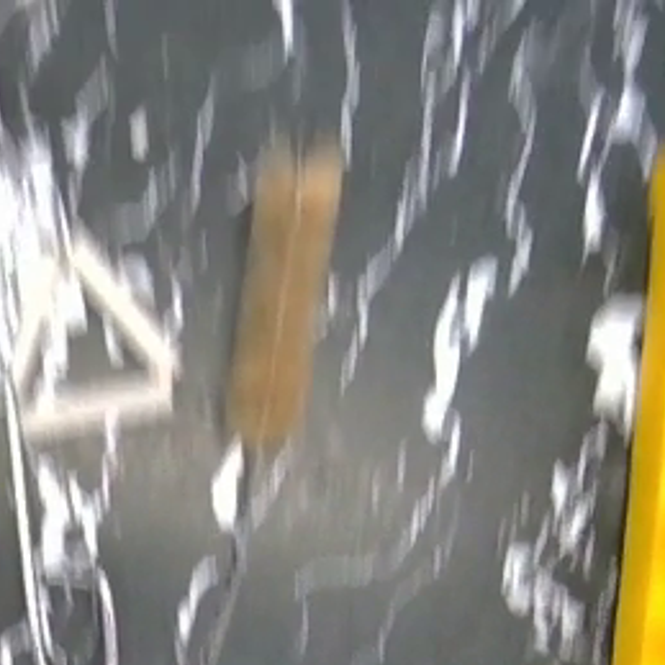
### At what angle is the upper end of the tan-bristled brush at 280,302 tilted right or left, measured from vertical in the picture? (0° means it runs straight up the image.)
6 deg right

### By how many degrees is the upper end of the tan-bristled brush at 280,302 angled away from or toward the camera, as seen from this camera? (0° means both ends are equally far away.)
8 deg away

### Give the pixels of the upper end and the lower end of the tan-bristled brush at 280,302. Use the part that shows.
296,147 and 264,448

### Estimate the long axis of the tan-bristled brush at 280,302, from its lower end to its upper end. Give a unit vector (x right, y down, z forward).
(0.07, -0.99, 0.11)

